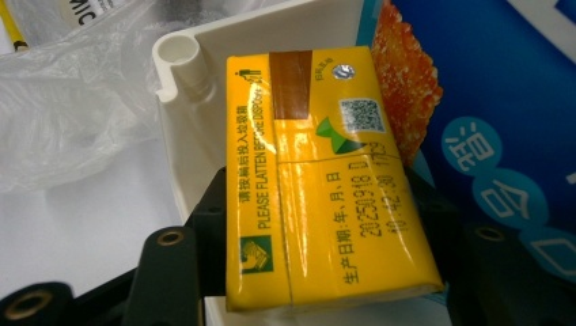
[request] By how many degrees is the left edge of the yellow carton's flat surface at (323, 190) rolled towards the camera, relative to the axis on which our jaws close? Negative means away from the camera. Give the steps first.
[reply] Normal (right, down, forward): [-0.07, -0.42, -0.91]
Line between the fingertips: [1.00, 0.01, 0.01]
Result: -5
